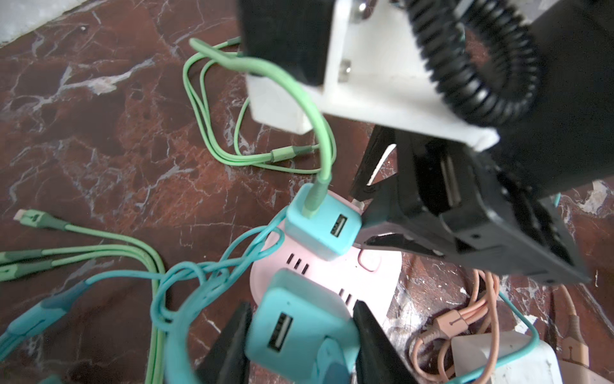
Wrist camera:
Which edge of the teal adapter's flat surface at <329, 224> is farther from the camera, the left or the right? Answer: right
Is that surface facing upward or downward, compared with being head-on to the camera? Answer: up
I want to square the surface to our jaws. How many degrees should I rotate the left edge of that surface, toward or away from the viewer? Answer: turn it away from the viewer by 4°
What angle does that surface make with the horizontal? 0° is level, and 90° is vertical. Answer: 6°
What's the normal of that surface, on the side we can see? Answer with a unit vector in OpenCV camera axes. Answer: (0.09, -0.28, -0.96)
